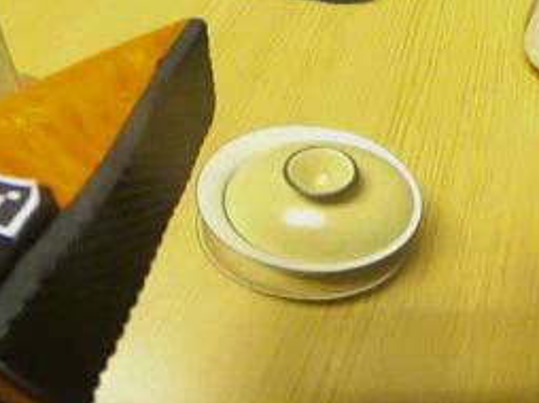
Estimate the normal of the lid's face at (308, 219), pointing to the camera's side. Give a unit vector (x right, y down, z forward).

x=-0.05, y=-0.35, z=-0.94

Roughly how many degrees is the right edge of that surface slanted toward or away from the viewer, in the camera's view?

Toward the viewer by 1 degree.

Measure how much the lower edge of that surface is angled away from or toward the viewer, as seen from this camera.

Toward the viewer by 18 degrees.

